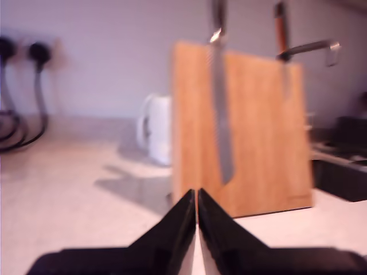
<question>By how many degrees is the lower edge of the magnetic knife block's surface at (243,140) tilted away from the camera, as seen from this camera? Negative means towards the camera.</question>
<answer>-6</answer>
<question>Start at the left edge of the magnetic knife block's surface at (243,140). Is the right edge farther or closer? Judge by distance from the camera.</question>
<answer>Farther</answer>
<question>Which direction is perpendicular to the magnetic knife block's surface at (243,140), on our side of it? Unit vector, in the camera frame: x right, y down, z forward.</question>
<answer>(0.39, -0.09, -0.92)</answer>
